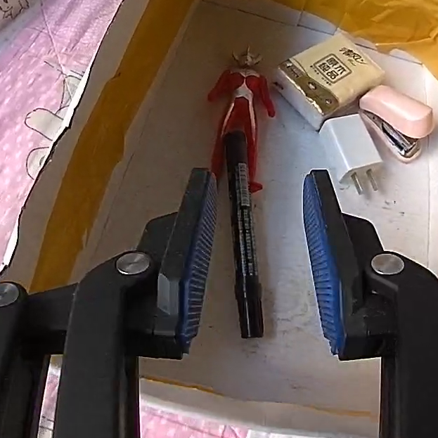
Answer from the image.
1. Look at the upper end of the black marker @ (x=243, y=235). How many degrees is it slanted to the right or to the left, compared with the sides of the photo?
5° left
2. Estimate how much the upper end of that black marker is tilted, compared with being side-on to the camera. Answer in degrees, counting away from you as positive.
14
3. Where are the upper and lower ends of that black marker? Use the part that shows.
(x=234, y=131) and (x=253, y=338)
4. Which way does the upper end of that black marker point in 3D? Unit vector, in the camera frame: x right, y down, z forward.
(-0.06, -0.96, 0.27)
